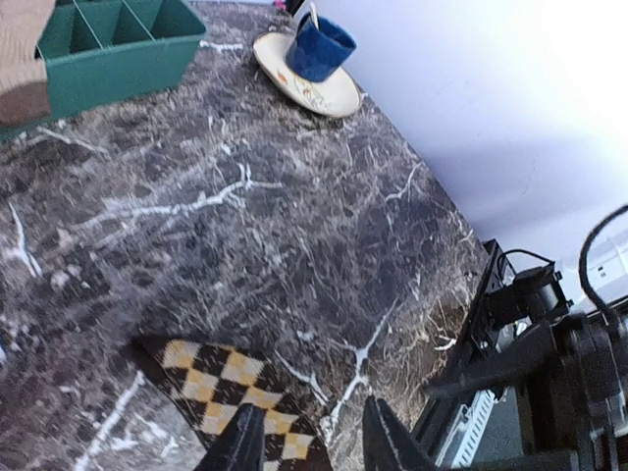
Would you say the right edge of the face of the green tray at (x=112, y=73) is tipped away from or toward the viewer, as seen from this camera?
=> away from the viewer
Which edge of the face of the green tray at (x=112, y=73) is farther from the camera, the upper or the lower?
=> the lower edge
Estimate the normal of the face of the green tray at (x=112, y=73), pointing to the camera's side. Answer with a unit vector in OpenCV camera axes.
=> [0.58, 0.82, 0.02]
